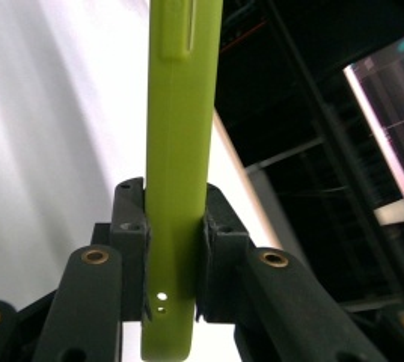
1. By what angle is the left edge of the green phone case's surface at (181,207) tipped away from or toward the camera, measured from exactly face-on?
Toward by 8°
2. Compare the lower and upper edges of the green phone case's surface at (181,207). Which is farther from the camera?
Lower
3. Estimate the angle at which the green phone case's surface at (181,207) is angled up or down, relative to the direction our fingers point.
Up by 3°
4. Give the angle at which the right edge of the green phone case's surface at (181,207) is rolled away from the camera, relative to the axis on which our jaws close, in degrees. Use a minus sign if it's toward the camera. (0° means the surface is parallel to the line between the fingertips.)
-1
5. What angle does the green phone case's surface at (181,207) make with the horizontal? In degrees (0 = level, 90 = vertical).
64°
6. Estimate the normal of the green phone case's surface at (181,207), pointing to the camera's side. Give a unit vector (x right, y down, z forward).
[0.19, 0.27, -0.94]
